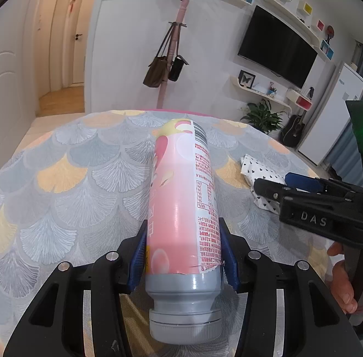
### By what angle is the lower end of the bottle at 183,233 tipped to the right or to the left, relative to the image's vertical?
3 degrees to the right

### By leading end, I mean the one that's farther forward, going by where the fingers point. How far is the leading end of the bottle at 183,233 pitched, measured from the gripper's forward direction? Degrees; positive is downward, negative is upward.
-41

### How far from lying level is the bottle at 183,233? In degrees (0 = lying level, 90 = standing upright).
6 degrees

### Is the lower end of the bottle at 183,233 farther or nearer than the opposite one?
Nearer

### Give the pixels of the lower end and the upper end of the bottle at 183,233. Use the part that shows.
190,344 and 177,119

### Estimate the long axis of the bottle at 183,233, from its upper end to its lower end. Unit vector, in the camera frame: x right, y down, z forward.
x=0.04, y=0.82, z=-0.57

